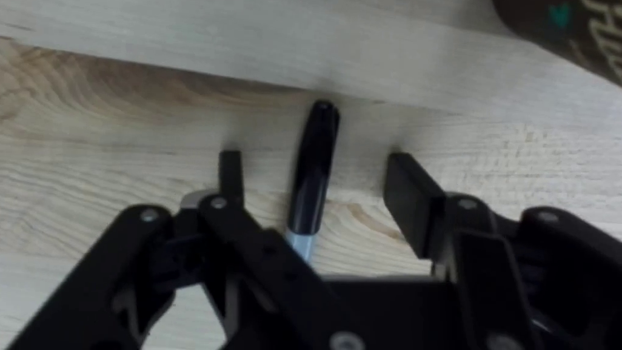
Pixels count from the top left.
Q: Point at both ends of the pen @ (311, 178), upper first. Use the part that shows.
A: (326, 100) and (295, 258)
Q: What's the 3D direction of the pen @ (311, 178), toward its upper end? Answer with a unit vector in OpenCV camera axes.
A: x=0.18, y=-0.92, z=-0.36
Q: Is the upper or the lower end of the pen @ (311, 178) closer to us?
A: The upper end
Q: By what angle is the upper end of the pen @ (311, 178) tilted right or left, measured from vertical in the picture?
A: 11 degrees right
